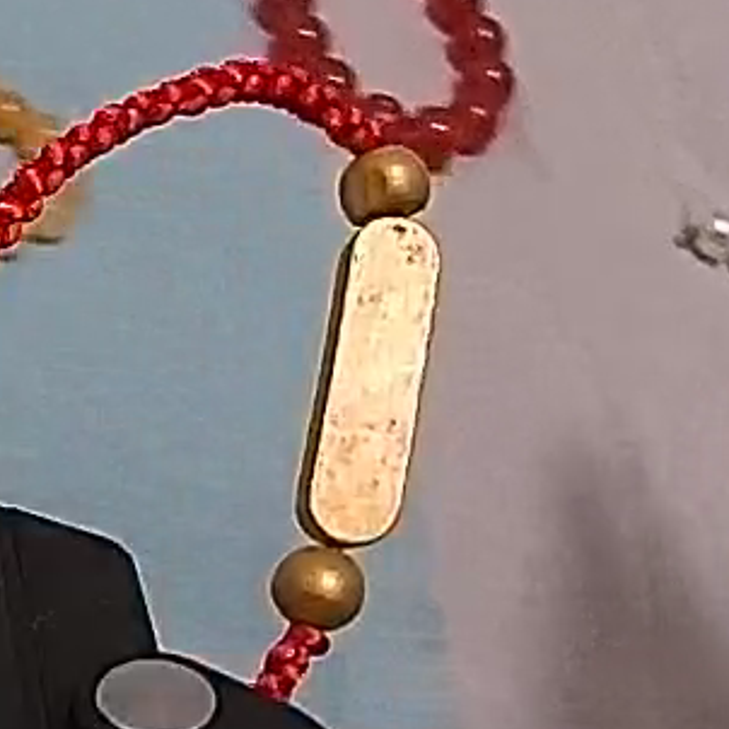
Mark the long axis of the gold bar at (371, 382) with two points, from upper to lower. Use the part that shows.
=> (398, 217) and (339, 546)
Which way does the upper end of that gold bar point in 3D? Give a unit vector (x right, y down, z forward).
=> [0.16, -0.96, 0.22]
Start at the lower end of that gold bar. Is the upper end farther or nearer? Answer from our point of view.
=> farther
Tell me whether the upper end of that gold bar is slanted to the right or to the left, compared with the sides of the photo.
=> to the right
